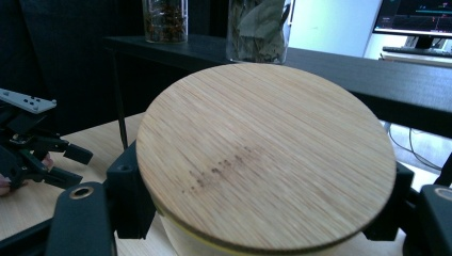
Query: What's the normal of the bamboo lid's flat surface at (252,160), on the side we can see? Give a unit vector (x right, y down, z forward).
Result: [-0.01, -0.73, -0.68]
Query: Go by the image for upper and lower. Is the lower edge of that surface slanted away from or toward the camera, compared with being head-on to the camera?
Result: Toward
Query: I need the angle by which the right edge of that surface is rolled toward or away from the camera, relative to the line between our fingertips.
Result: 1° toward
